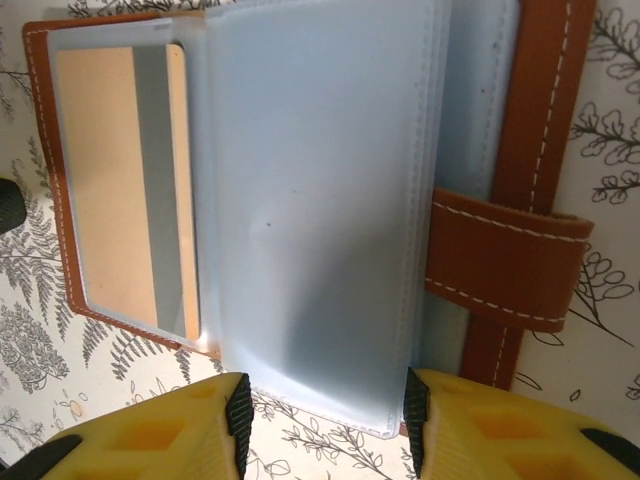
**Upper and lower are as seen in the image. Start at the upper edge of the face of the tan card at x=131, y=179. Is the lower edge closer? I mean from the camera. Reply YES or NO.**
NO

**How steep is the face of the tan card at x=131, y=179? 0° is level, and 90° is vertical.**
1 degree

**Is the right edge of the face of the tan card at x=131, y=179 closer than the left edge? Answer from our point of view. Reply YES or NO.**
YES

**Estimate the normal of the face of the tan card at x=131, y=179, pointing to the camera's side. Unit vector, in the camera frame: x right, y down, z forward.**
x=-0.47, y=0.26, z=-0.85

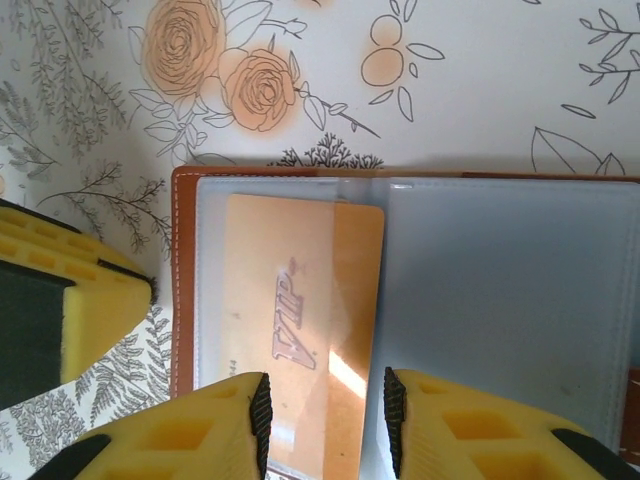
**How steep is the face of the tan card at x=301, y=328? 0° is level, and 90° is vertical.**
1 degree

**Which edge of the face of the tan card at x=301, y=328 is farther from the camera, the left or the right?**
left

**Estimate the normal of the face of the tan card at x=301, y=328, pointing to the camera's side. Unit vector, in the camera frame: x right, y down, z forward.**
x=-0.43, y=0.07, z=-0.90

